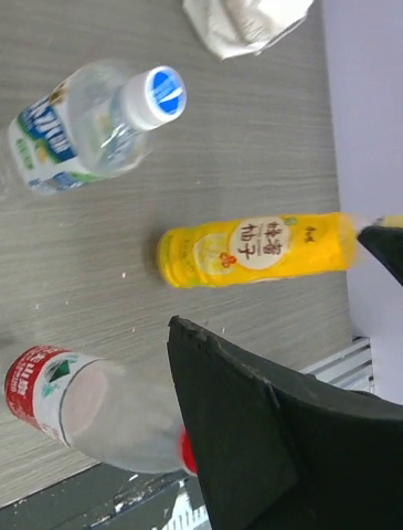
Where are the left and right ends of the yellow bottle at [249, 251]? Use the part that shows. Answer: [157, 261] and [357, 240]
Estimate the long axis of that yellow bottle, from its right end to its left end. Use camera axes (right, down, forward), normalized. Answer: [-0.87, 0.08, 0.48]
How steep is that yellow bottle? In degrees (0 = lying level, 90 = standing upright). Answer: 80 degrees
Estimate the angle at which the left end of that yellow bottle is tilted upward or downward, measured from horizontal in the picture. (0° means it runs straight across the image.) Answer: 6 degrees down
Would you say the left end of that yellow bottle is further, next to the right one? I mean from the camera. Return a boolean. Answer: true
